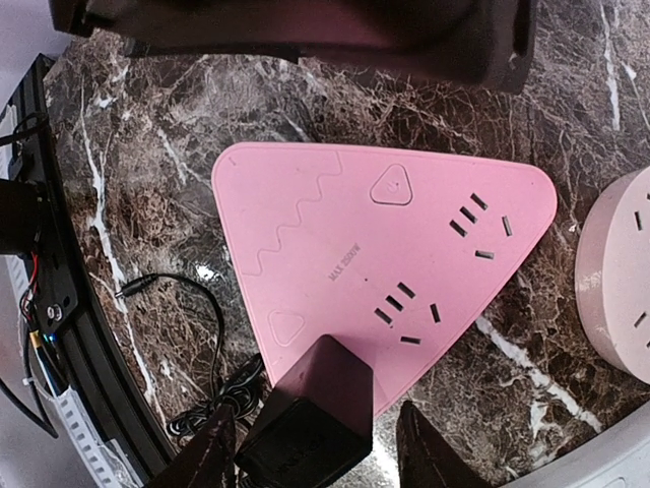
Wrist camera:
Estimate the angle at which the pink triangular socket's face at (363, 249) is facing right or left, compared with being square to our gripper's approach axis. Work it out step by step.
Normal (right, down, forward): [-0.14, 0.03, -0.99]
Fingers: [-0.02, -0.43, 0.90]
Result: left by 10 degrees
